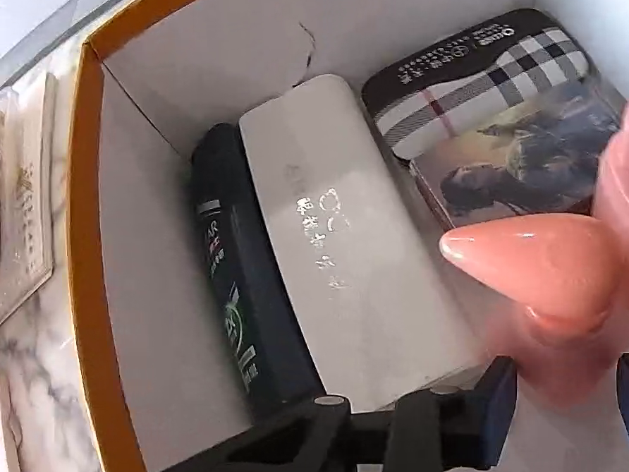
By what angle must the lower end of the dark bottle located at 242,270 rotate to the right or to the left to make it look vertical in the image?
turn it 16° left
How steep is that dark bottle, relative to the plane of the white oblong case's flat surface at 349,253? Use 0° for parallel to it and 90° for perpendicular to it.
0°
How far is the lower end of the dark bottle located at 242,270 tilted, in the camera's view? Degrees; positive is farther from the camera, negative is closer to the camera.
-34
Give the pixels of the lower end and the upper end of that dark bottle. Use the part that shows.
291,410 and 209,126
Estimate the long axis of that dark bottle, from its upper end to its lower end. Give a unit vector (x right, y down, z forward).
x=0.31, y=0.79, z=-0.53
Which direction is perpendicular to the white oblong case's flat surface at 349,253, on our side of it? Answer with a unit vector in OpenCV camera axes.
x=-0.29, y=-0.45, z=-0.84
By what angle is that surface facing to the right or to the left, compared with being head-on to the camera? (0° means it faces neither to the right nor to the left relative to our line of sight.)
15° left
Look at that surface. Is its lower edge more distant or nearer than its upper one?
nearer
